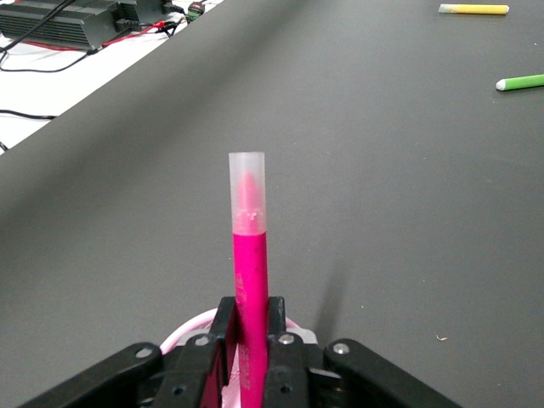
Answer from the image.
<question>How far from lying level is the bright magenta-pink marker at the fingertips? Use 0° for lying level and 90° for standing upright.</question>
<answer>47°.</answer>
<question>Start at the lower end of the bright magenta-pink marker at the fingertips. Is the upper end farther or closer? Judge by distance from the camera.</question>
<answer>Closer.</answer>
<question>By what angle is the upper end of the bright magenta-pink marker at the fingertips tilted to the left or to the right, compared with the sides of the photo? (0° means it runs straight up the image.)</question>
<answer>2° left.</answer>
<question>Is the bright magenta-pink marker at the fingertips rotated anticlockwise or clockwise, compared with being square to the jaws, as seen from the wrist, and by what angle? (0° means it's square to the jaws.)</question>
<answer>0°.</answer>
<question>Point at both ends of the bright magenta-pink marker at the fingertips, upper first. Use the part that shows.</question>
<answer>(x=246, y=152) and (x=254, y=407)</answer>
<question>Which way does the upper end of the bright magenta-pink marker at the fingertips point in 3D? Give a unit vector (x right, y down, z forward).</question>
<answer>x=-0.02, y=-1.00, z=-0.08</answer>
